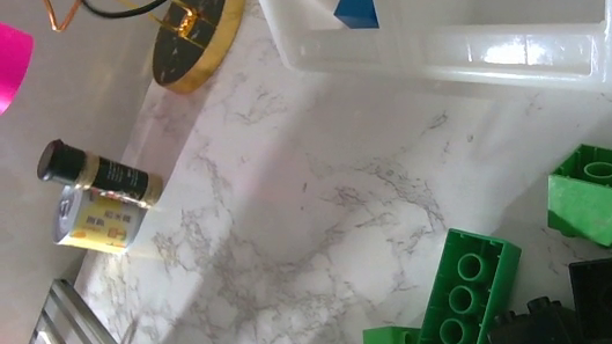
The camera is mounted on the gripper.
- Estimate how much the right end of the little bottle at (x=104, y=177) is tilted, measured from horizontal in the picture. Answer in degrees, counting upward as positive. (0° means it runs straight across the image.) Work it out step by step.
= Ends: right (x=161, y=194); left (x=40, y=157)
Result: -17
